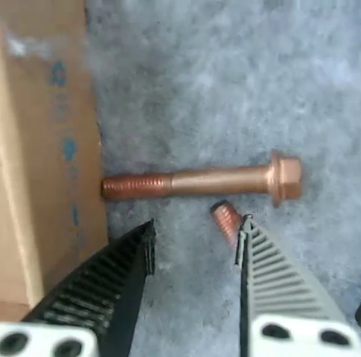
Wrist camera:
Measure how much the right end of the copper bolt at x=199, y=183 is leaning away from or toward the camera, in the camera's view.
15° toward the camera
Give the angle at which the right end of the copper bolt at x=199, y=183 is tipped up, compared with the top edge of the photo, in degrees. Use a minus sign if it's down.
4
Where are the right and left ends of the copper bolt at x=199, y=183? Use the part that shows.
x=302, y=176 and x=101, y=190
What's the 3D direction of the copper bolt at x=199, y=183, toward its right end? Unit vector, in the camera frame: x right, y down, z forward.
[0.96, -0.07, -0.29]
